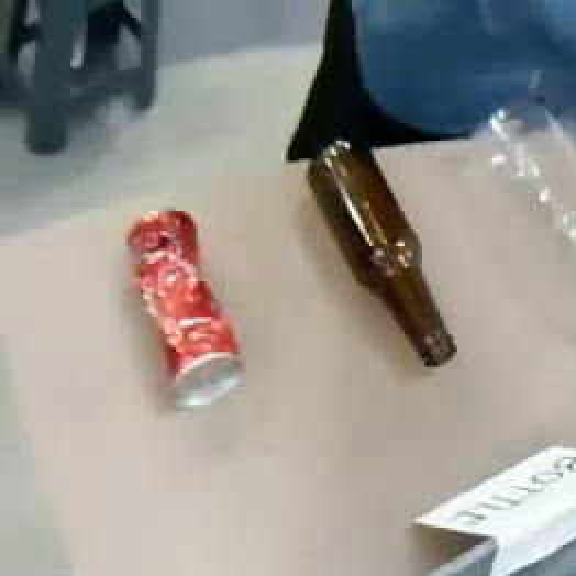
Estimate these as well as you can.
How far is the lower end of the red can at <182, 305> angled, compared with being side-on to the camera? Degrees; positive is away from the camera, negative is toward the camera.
-30
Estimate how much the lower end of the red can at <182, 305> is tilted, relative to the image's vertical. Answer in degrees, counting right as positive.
21
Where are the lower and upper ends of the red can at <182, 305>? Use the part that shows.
<219, 397> and <150, 213>
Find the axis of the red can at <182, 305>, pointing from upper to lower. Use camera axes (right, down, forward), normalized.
x=0.39, y=0.80, z=-0.46
